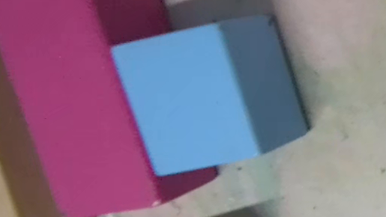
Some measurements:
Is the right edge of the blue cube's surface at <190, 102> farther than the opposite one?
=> no
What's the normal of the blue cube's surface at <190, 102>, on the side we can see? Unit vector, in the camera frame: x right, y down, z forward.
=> [-0.73, 0.27, -0.63]
